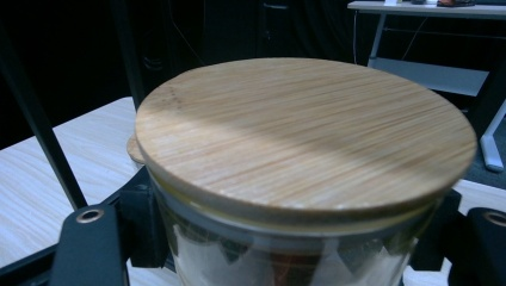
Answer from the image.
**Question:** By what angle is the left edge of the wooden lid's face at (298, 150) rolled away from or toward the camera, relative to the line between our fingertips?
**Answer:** 0 deg

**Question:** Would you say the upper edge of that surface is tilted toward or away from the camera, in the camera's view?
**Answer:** away from the camera

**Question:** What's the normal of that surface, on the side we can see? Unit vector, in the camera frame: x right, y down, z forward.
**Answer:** [0.01, -0.81, -0.58]

